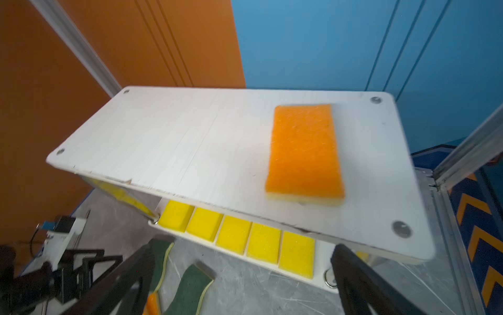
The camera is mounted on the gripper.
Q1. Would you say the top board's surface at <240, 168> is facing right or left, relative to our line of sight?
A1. left

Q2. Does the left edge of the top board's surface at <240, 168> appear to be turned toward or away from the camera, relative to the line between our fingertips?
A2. away

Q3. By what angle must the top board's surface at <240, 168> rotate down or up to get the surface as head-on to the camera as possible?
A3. turn it down by 36°

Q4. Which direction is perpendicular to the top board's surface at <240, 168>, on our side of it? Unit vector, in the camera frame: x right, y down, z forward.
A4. (-0.15, -0.61, -0.78)

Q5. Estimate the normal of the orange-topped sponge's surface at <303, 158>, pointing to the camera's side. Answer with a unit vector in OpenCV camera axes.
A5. (-0.15, -0.60, -0.79)

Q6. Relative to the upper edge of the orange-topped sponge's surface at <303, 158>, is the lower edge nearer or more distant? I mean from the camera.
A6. nearer

